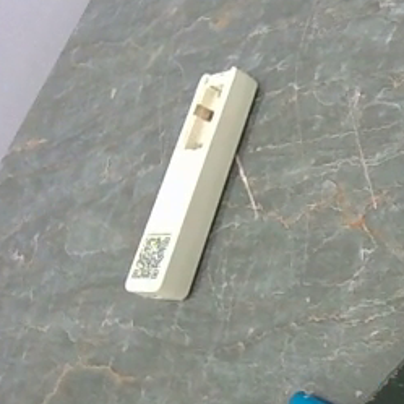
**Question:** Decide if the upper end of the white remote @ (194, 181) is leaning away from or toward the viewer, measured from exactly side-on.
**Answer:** Away from the viewer.

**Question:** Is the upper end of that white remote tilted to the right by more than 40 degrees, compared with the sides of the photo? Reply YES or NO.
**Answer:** NO

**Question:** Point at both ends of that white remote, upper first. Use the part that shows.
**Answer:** (232, 67) and (154, 298)

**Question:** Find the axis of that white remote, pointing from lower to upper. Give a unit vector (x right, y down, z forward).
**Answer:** x=0.28, y=-0.90, z=0.33

